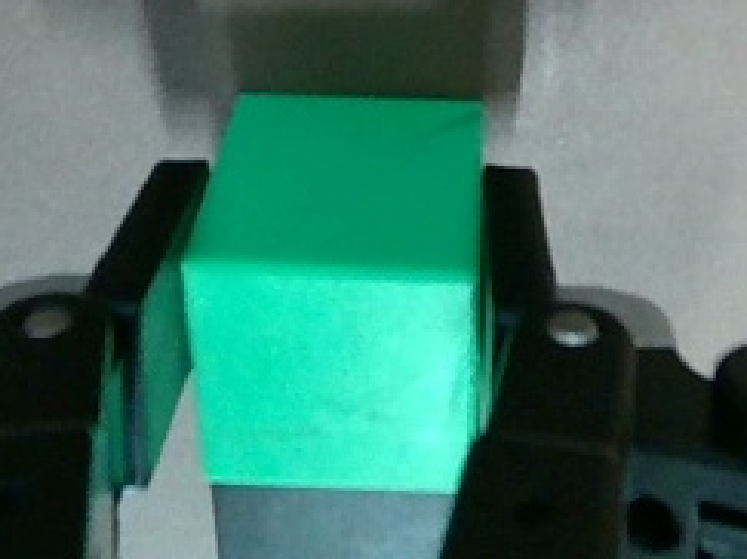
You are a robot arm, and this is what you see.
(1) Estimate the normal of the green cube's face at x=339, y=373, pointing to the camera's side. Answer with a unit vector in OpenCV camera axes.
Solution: (-0.07, 0.64, -0.77)
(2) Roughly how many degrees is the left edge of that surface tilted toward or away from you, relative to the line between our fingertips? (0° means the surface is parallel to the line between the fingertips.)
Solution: away from me by 3 degrees
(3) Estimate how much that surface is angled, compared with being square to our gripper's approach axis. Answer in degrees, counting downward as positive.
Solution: 14
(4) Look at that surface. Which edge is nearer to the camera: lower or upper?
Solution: the upper edge
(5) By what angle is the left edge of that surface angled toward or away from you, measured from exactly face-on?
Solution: away from me by 7 degrees
